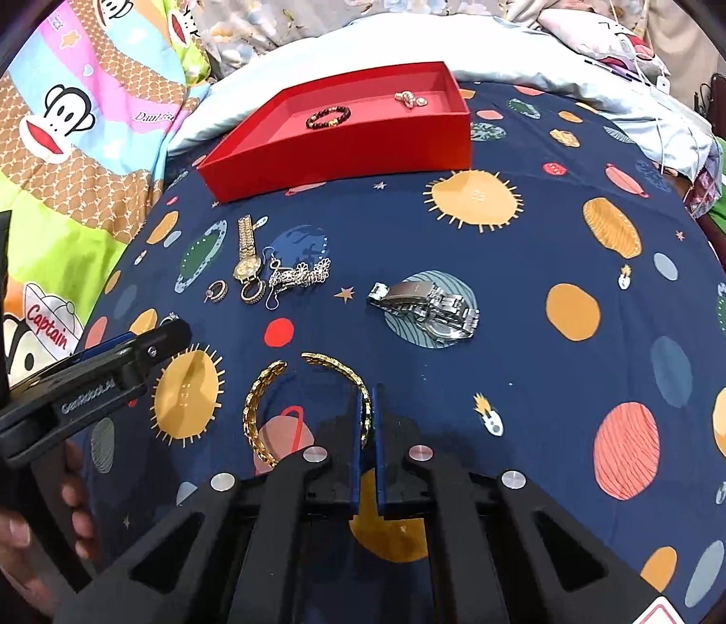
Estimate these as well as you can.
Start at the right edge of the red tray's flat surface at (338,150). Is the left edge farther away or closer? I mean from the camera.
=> farther away
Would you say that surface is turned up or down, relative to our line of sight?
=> down
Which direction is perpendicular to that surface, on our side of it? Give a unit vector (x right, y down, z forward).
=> x=-0.13, y=0.87, z=-0.48
